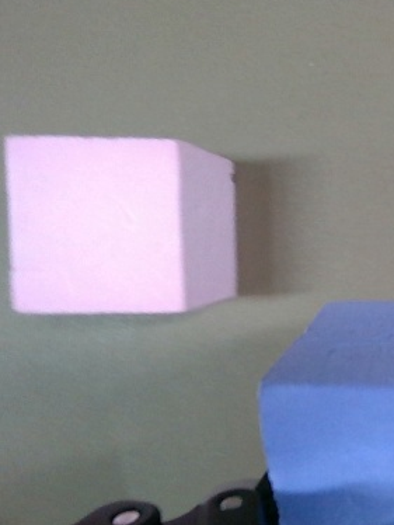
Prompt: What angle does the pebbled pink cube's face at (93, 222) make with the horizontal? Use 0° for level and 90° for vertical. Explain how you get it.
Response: Normal (right, down, forward): [-0.34, 0.03, -0.94]
Up: [-0.38, 0.02, -0.93]
Result: 2 deg

